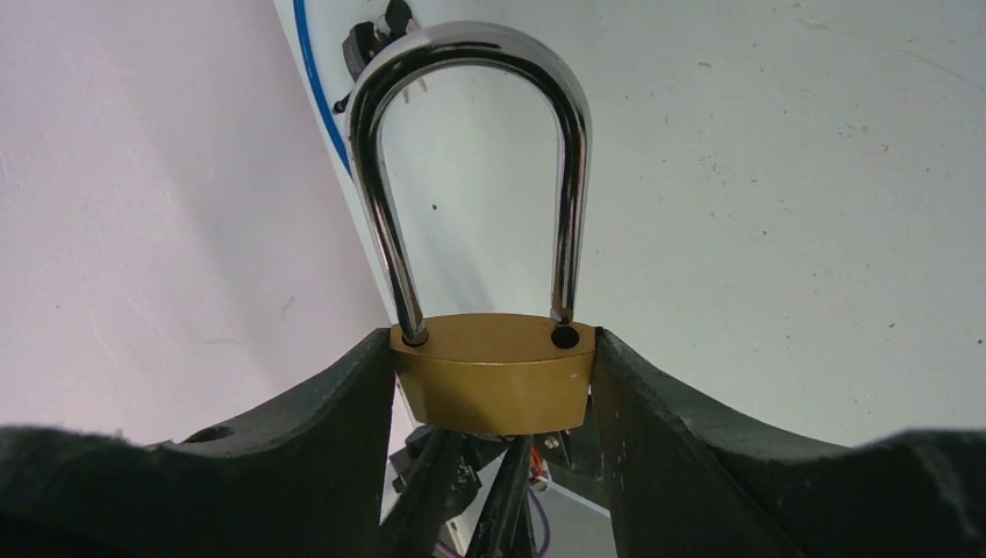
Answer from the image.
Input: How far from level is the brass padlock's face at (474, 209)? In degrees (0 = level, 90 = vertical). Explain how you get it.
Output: Normal (right, down, forward): (-0.75, 0.38, -0.55)
Up: (-0.75, 0.38, -0.55)
Result: 0°
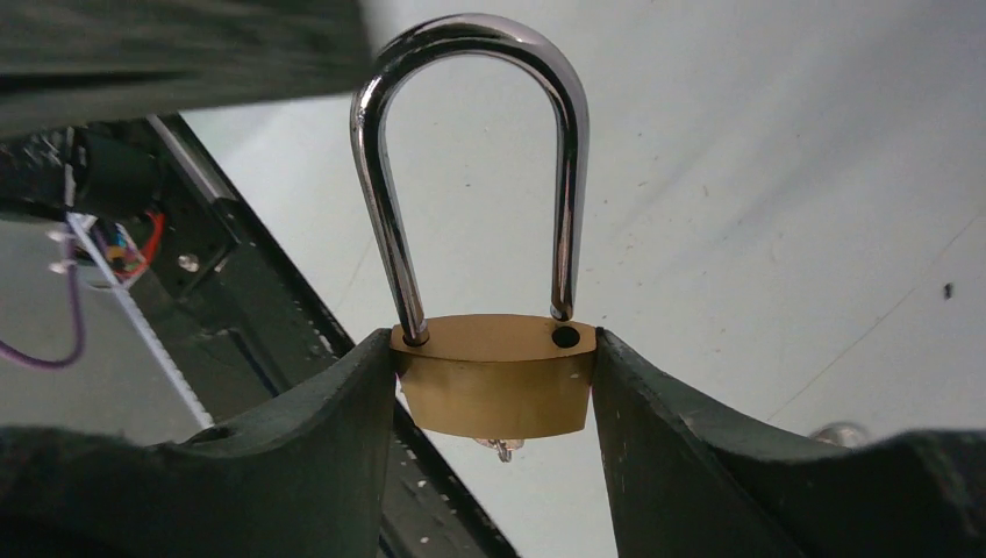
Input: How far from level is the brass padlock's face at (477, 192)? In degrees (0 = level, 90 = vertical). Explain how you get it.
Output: Normal (right, down, forward): (-0.27, -0.02, -0.96)
Up: (-0.26, -0.03, -0.97)
Result: 1°
